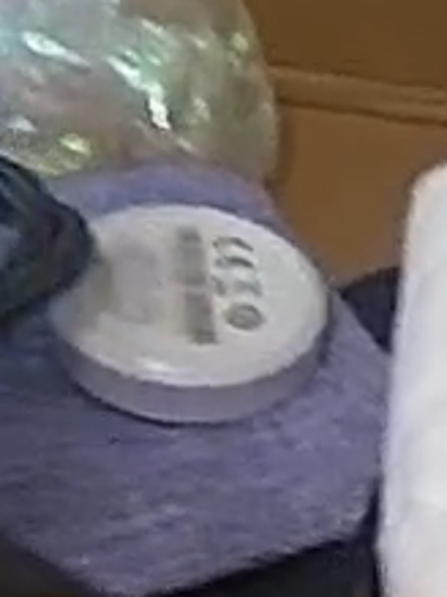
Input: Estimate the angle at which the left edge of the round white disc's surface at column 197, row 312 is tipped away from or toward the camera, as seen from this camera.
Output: Toward by 6°.
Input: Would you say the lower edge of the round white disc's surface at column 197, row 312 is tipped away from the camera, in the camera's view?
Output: Nope.
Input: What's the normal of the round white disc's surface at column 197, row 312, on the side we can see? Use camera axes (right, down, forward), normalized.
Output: x=0.08, y=-0.75, z=-0.66
